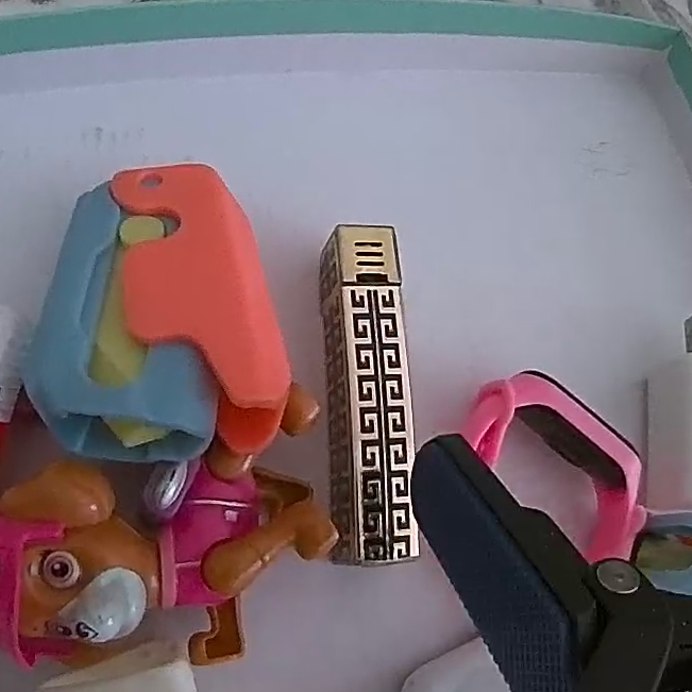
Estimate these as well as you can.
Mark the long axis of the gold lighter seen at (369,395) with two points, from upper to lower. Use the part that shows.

(357,222) and (369,567)

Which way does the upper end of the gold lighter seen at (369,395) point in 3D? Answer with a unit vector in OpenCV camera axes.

[-0.05, -0.96, 0.27]

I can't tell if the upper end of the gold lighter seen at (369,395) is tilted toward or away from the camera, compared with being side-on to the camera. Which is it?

Away.

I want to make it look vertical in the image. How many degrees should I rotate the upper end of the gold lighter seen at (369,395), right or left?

Turn it 2 deg right.

